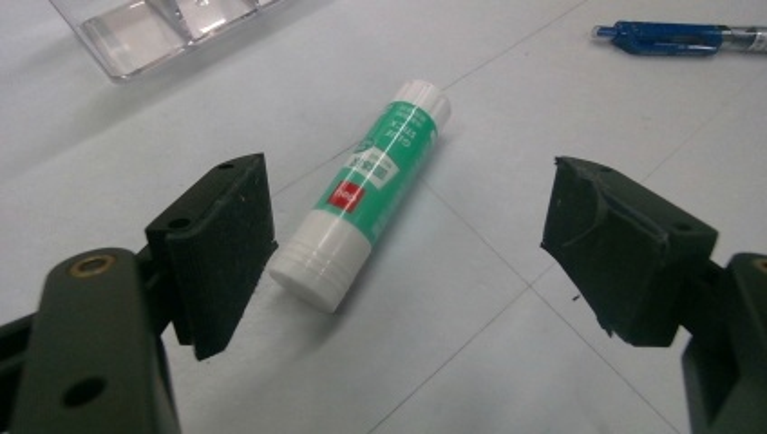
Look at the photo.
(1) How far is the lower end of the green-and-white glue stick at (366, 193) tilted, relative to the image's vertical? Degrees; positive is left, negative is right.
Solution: 34
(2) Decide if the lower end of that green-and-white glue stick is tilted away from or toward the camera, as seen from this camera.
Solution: toward
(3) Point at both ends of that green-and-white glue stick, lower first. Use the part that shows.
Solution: (297, 295) and (437, 89)
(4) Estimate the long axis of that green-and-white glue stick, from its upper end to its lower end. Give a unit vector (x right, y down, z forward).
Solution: x=-0.49, y=0.78, z=-0.39
